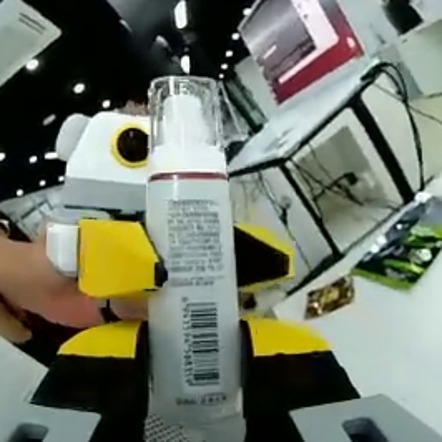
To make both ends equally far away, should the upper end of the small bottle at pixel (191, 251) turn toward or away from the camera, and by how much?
Turn it toward the camera by 7 deg
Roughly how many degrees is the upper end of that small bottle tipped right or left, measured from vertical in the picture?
Left by 2 deg
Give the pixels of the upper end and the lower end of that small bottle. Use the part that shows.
(186, 76) and (197, 424)
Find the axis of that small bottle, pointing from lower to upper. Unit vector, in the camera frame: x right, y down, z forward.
[-0.05, -0.98, 0.18]
